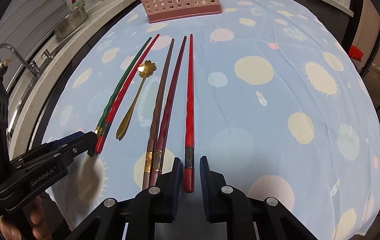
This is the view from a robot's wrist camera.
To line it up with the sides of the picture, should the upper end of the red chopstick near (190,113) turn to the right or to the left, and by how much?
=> Turn it to the left by 1 degree
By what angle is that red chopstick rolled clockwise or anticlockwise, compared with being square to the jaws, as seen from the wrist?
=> Clockwise by 1 degree
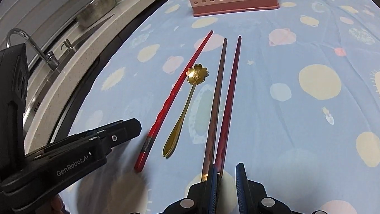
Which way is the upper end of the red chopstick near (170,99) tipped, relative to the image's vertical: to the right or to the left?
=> To the right
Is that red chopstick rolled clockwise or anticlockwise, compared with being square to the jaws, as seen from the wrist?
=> Clockwise
